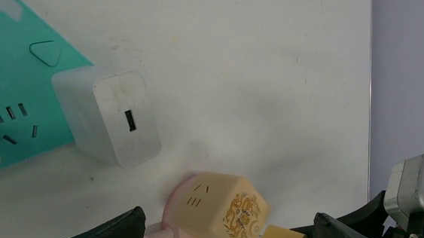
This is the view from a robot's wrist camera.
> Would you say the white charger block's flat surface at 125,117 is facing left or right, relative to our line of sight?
Right
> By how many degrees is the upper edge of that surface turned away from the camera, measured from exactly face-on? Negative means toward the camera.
-7
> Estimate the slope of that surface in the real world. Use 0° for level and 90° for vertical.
11°
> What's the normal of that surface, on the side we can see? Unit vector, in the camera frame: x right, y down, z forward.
x=0.71, y=0.12, z=-0.70
